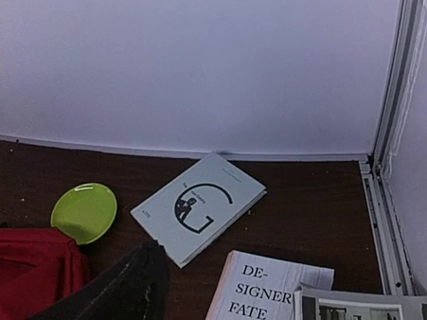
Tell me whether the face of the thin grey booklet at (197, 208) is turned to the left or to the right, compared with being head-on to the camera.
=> left
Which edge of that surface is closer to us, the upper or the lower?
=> lower
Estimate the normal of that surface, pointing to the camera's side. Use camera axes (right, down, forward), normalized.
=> x=-0.16, y=-0.67, z=-0.72
